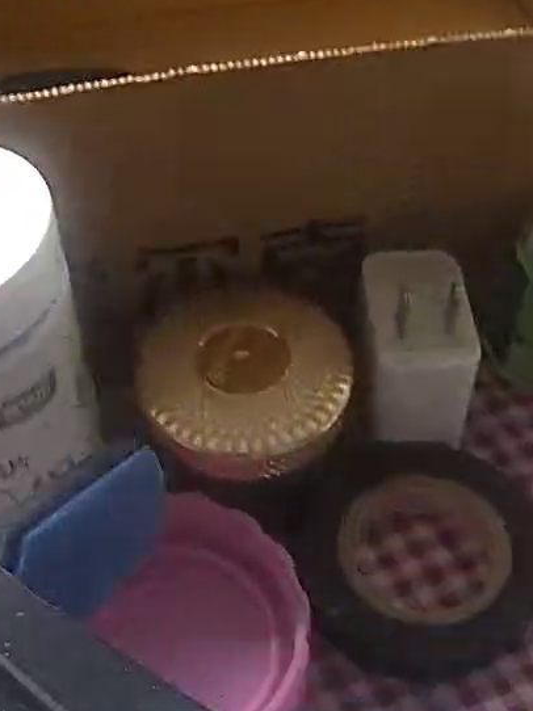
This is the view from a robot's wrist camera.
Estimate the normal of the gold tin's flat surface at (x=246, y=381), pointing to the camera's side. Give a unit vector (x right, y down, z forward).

[0.02, -0.59, -0.80]

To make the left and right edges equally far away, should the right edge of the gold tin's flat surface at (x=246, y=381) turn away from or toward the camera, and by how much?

0 deg

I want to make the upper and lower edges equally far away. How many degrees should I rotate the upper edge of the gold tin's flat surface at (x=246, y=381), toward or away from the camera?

Turn it toward the camera by 35 deg

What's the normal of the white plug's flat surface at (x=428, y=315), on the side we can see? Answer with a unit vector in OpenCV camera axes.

[-0.01, -0.59, -0.80]

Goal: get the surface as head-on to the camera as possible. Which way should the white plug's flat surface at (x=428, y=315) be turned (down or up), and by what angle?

Turn it down by 39 deg

